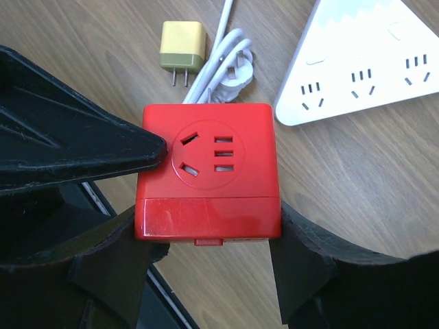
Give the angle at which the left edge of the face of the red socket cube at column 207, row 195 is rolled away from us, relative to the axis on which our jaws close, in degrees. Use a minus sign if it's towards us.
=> -1
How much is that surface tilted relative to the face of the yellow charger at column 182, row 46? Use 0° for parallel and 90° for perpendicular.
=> 25 deg
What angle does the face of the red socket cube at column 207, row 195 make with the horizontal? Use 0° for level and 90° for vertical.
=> 25 deg
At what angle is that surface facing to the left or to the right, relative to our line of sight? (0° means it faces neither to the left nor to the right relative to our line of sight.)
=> 2 deg left
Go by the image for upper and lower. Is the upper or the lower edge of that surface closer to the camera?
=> lower
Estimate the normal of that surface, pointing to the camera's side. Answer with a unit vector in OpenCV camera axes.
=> x=0.01, y=-0.27, z=-0.96
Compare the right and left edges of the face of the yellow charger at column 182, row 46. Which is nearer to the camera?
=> right
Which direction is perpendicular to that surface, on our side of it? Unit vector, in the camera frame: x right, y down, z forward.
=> x=-0.26, y=0.08, z=-0.96
